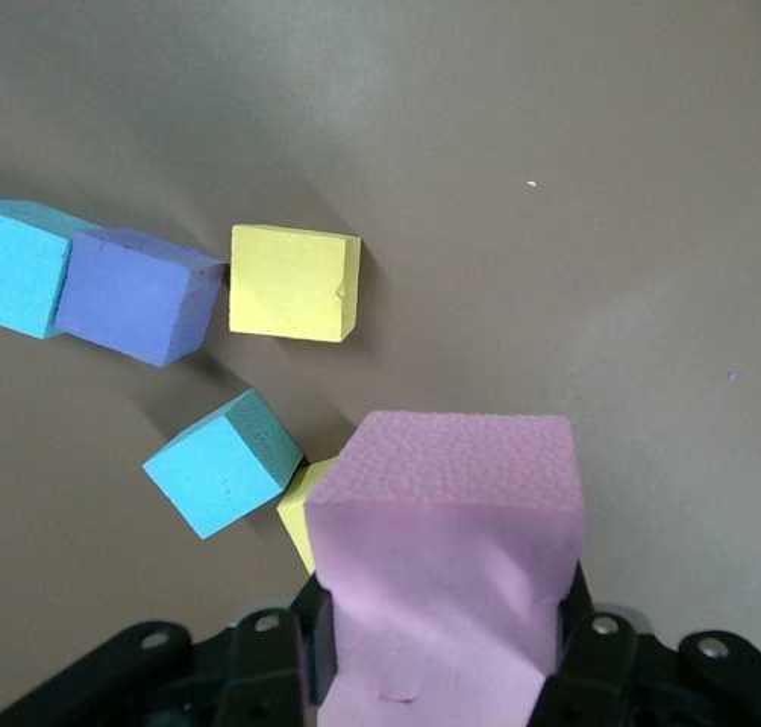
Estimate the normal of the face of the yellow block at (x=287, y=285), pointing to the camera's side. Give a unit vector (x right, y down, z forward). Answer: [-0.09, 0.22, -0.97]
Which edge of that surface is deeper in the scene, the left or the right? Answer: left
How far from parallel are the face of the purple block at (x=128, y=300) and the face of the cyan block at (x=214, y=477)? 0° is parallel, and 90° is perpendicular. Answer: 0°
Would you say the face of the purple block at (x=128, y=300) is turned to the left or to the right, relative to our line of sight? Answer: left
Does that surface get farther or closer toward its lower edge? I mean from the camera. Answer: farther
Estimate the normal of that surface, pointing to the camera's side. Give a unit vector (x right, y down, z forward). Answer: [-0.10, 0.22, -0.97]
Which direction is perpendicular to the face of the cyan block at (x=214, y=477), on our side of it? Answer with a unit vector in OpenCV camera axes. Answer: [-0.10, 0.23, -0.97]
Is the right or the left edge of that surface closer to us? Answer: right
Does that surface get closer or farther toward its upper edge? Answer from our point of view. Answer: closer
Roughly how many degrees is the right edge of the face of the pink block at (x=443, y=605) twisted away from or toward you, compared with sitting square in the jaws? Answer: toward by 3°
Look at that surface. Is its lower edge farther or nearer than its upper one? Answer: farther
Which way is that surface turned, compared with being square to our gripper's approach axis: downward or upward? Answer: down
